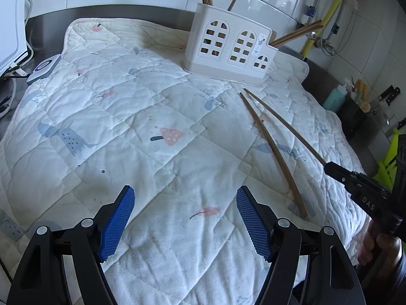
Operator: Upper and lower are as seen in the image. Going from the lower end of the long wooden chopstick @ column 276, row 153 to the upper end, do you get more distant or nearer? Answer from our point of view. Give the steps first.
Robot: Ends: upper column 239, row 92; lower column 305, row 217
Axis, lower to upper (right, down, forward): x=-0.22, y=-0.79, z=0.57
Result: more distant
